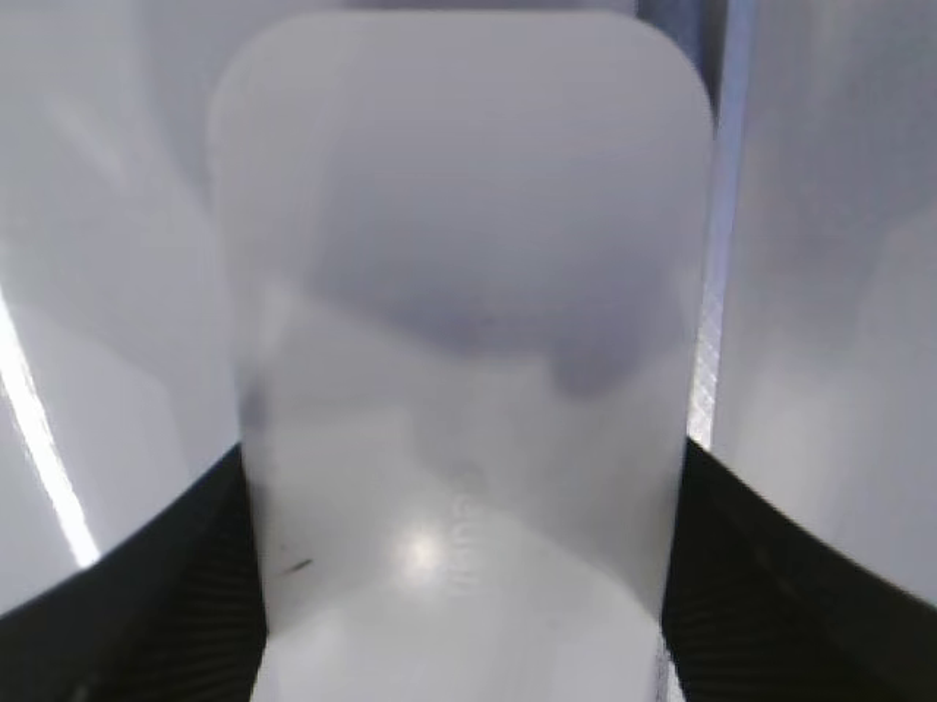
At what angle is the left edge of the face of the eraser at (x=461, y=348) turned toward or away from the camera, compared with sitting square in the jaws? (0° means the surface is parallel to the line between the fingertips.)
0°
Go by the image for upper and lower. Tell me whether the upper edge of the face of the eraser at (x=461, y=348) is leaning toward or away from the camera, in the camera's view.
toward the camera
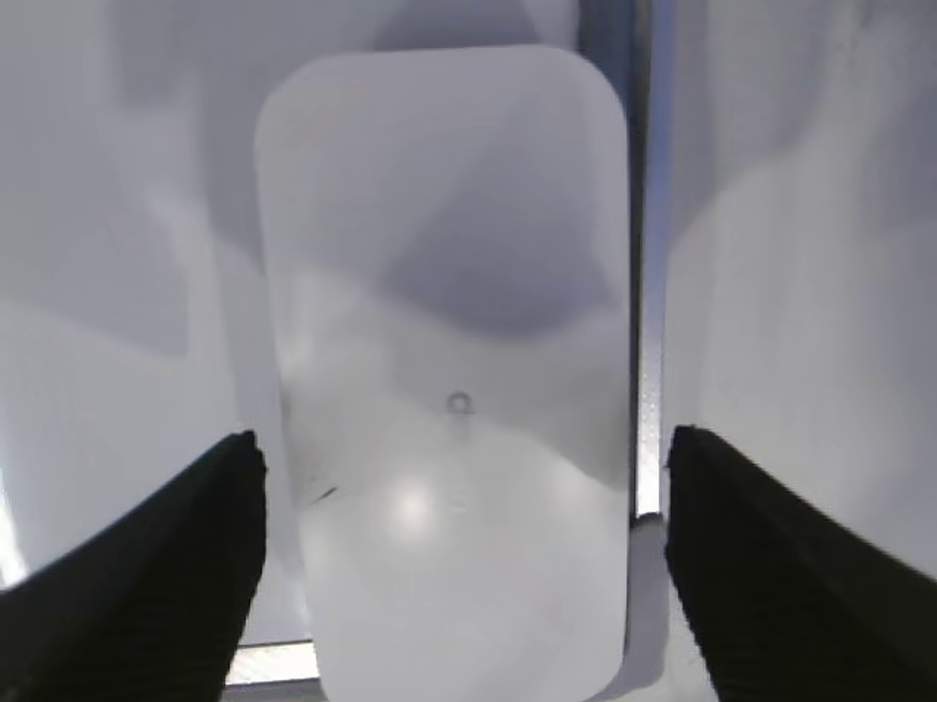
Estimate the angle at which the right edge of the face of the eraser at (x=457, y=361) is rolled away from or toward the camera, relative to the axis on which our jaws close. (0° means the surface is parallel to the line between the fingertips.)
away from the camera by 5°
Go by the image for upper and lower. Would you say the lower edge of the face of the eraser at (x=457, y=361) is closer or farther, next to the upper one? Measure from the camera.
farther
